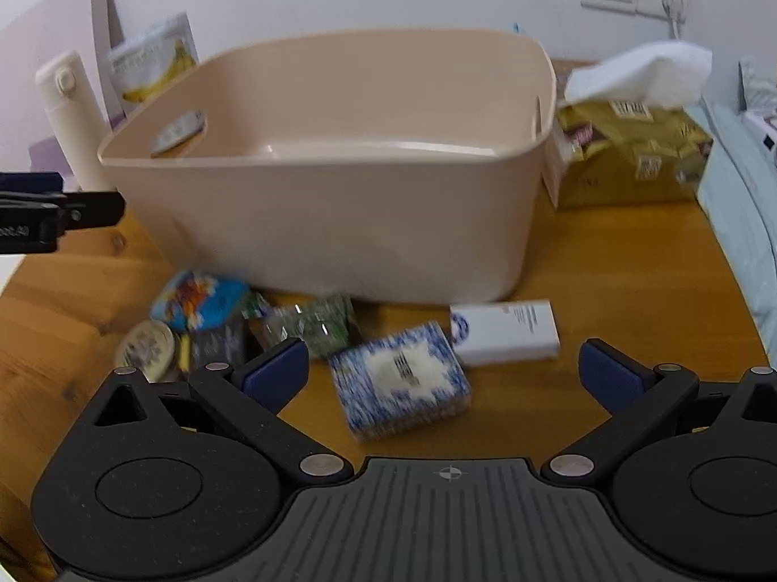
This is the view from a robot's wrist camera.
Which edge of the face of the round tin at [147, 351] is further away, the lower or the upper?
upper
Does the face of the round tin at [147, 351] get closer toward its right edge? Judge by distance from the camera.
yep
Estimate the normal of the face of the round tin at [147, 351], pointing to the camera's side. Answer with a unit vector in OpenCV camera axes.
x=-0.16, y=-0.63, z=-0.76
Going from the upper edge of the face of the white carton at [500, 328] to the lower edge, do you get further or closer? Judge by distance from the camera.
closer
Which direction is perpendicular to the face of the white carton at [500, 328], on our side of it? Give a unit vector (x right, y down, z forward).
x=-0.15, y=-0.60, z=-0.78
